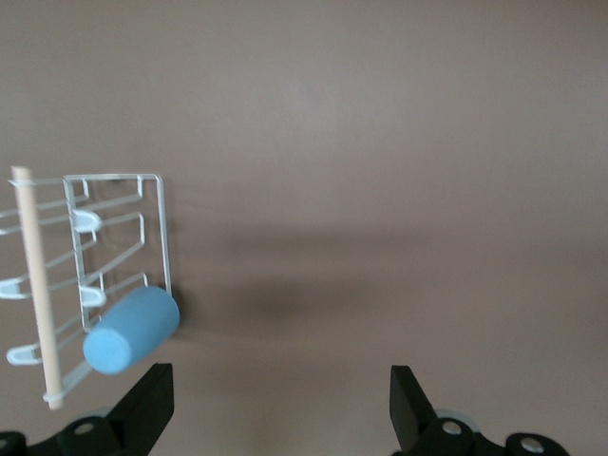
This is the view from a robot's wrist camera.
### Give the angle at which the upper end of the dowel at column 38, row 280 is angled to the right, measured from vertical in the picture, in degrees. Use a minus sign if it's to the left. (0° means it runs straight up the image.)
-9

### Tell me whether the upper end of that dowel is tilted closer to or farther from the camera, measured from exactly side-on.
Closer to the camera.

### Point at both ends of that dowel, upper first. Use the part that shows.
column 21, row 166 and column 55, row 395

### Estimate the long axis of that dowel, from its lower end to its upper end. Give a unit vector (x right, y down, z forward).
(-0.01, -0.99, -0.17)

